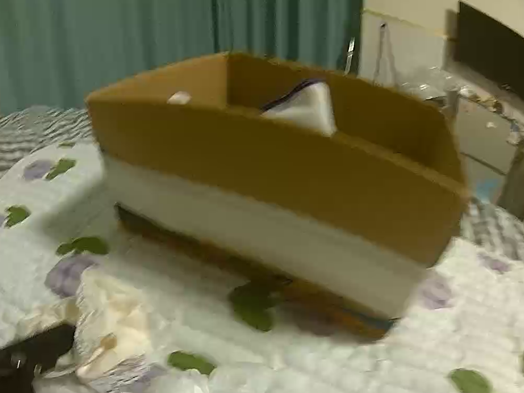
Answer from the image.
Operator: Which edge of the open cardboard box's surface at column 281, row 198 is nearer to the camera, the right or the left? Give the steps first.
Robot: Normal (right, down, forward): (-0.39, 0.46, -0.80)
Result: the right edge
